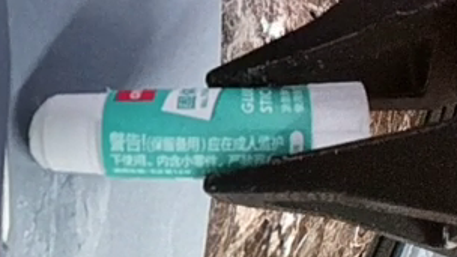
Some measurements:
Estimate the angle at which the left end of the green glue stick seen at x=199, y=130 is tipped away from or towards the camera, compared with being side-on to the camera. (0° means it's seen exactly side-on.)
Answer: 7° away
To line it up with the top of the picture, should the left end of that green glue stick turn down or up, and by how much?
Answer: Turn it 5° up
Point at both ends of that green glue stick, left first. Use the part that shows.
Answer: x=29, y=143 and x=369, y=110
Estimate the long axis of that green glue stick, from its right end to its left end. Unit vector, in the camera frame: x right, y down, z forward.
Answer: [-0.99, 0.09, 0.06]
